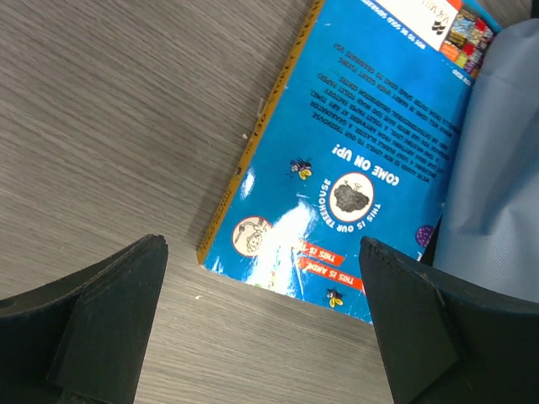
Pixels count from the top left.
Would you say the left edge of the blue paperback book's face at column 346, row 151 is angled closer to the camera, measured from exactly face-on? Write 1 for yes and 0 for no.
1
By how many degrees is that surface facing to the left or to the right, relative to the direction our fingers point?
19 degrees right.
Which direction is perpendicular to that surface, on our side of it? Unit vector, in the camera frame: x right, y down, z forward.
(0.29, 0.25, -0.92)
